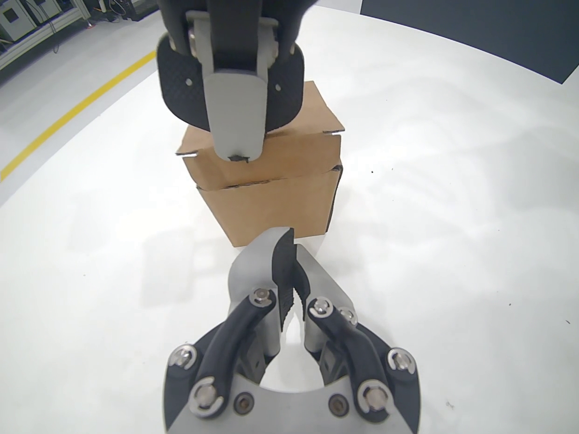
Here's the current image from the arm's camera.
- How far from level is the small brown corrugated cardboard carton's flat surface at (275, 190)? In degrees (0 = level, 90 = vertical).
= 78 degrees.
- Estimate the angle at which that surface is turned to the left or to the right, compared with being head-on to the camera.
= 7 degrees to the right.
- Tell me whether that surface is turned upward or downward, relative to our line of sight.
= Downward.
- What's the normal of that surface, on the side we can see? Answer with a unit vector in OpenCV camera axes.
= (0.14, 0.71, -0.69)
